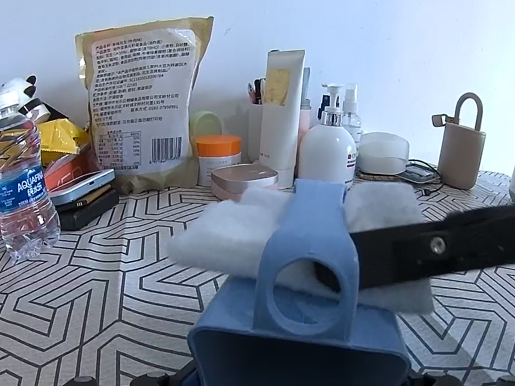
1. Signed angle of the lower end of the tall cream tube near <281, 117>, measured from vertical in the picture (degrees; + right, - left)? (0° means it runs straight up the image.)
-4
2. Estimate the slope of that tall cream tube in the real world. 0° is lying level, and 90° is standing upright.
86°
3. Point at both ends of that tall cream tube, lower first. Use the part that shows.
<277, 187> and <286, 48>
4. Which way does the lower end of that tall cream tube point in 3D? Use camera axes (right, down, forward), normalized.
x=-0.03, y=0.96, z=0.28
